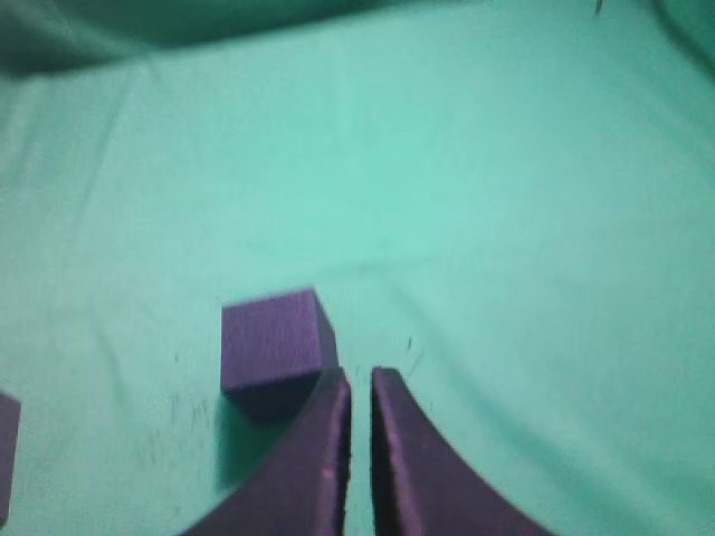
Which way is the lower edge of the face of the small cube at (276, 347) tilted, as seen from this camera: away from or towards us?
Towards.
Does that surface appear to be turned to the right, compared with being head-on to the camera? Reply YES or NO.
NO
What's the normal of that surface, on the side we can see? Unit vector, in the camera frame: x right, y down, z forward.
x=-0.19, y=-0.61, z=-0.77
